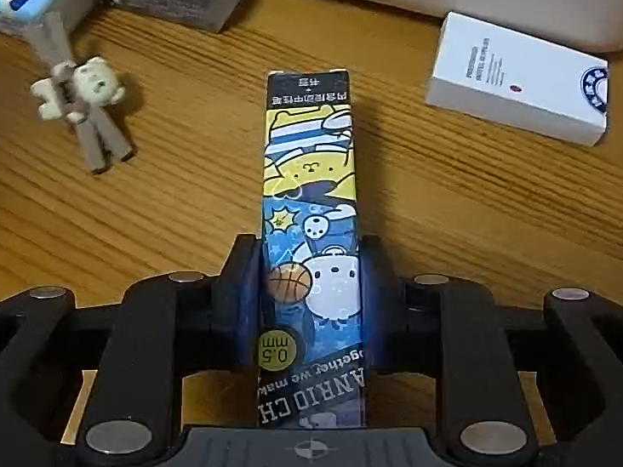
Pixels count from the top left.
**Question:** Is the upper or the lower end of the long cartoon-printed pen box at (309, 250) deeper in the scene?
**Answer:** upper

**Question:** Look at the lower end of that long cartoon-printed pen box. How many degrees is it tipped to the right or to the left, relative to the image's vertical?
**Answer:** 0°

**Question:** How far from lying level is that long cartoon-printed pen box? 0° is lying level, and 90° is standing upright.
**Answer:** 2°

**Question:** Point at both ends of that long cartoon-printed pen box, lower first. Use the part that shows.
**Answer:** (309, 429) and (309, 69)

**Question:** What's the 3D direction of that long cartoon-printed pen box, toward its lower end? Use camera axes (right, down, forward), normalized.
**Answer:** [0.00, 0.91, -0.42]

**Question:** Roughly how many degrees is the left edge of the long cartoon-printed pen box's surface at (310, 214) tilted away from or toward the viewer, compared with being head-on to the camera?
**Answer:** away by 5°

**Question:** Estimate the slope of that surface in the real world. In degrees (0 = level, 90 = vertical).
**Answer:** 6°

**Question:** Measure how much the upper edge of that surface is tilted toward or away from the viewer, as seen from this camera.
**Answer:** away by 27°

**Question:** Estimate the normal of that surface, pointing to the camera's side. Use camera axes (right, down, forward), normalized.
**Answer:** [-0.08, -0.43, -0.90]

